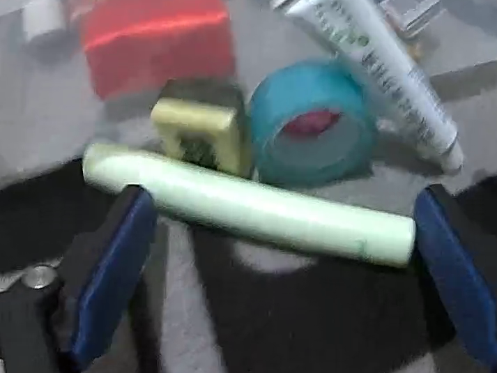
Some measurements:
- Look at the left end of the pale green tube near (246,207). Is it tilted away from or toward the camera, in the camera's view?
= Away
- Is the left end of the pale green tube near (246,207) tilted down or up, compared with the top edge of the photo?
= Up
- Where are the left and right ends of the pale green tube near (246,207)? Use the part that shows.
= (84,153) and (412,248)
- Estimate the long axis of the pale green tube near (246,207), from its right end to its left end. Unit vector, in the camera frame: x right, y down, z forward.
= [-0.94, -0.26, 0.20]
